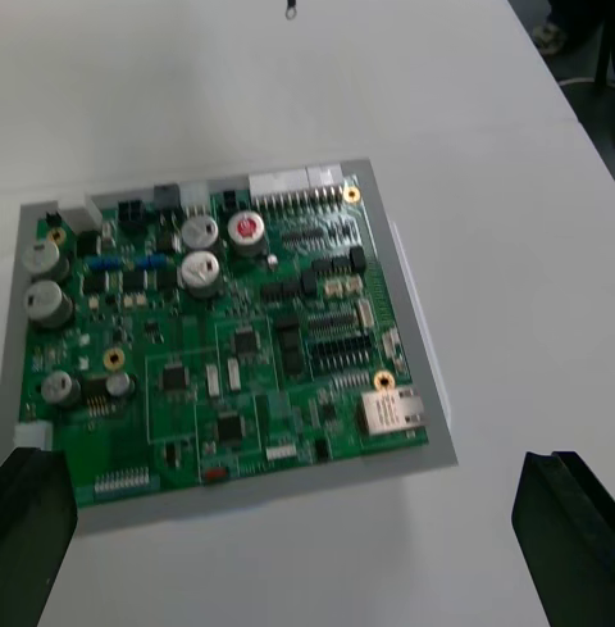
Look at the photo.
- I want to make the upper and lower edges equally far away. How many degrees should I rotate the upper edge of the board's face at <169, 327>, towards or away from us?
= Turn it 17 degrees towards us
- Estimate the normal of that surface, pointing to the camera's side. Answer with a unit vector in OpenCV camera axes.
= (0.01, -0.31, -0.95)
